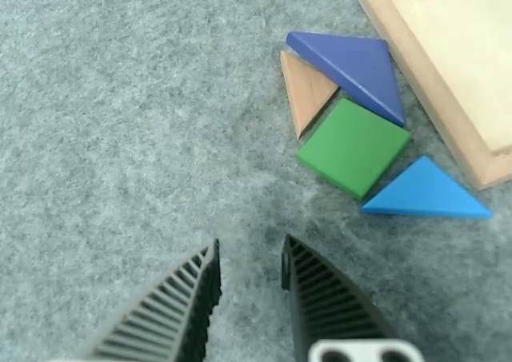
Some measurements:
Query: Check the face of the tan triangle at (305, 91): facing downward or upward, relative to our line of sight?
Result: upward
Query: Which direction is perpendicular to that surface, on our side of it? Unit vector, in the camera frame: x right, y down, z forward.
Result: [-0.13, -0.25, -0.96]
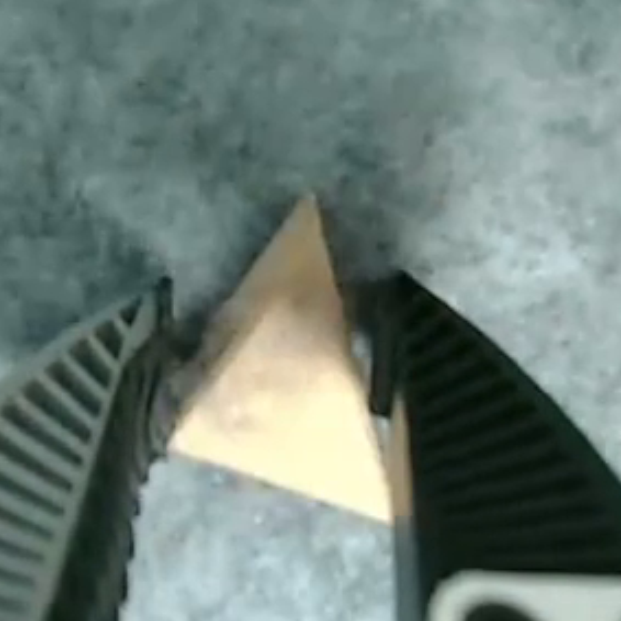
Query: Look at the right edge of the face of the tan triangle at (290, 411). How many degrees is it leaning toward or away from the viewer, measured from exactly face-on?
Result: 7° away from the viewer
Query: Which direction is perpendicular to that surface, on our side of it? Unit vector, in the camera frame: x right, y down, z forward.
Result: [0.12, 0.50, -0.86]
